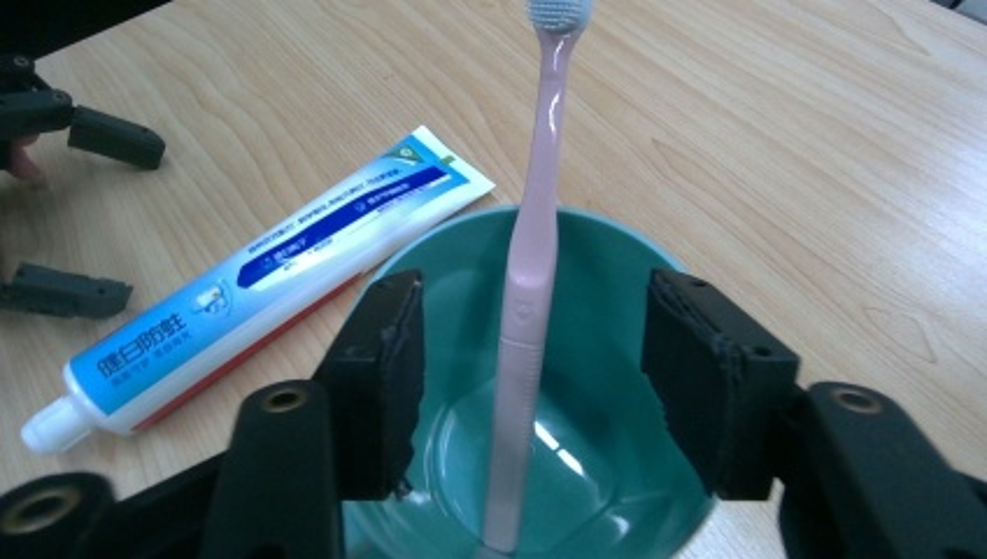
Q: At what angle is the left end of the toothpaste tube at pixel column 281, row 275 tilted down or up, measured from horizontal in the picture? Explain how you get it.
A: Ends: left column 31, row 448; right column 467, row 146
Result: Down by 35°.
